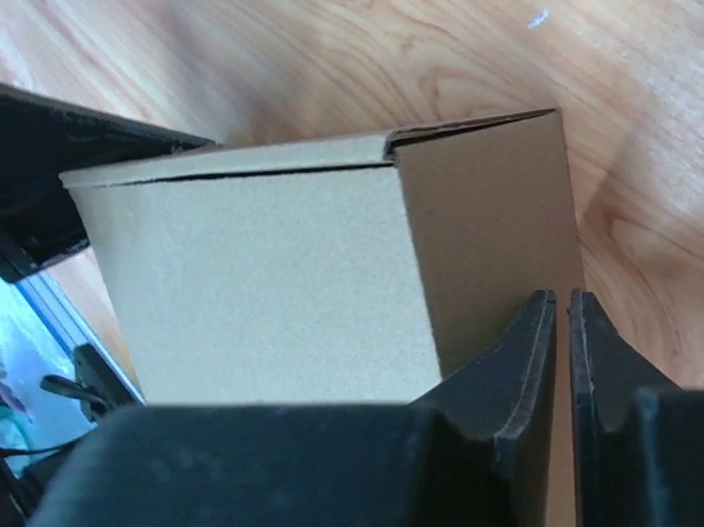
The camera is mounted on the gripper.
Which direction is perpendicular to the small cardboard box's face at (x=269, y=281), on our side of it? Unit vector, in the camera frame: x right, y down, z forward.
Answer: [-0.74, 0.34, -0.58]
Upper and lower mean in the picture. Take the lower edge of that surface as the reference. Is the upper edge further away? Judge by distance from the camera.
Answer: no
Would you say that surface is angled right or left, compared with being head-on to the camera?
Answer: left
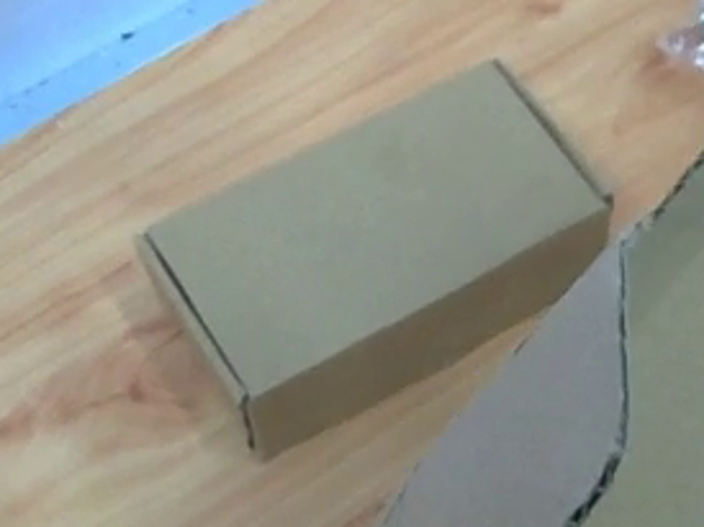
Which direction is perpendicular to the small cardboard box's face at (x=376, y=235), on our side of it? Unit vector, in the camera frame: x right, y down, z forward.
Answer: [-0.03, -0.50, -0.86]
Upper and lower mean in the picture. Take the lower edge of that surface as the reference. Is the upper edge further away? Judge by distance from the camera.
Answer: yes
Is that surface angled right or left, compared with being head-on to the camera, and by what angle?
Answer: 0 degrees
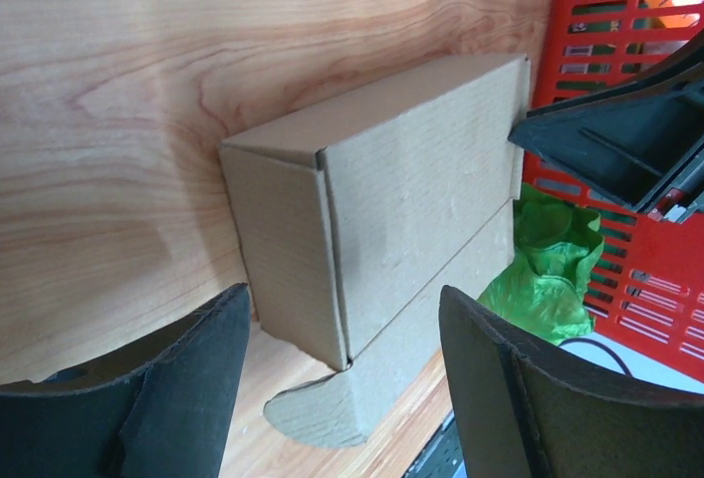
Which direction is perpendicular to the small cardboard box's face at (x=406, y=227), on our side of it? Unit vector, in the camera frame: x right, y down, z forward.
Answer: [0.78, 0.21, -0.59]
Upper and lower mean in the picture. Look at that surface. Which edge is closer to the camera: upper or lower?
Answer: upper
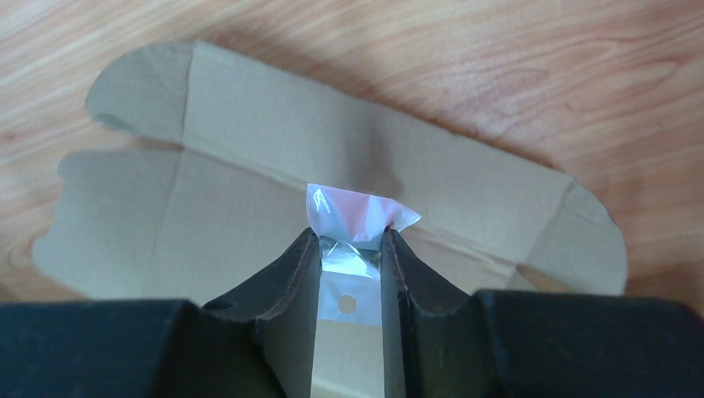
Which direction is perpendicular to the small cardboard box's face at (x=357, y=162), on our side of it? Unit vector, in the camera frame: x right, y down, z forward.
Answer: [-0.09, 0.28, -0.96]
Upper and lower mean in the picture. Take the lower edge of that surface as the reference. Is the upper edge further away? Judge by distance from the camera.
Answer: no
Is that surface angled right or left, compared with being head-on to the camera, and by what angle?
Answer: left by 4 degrees
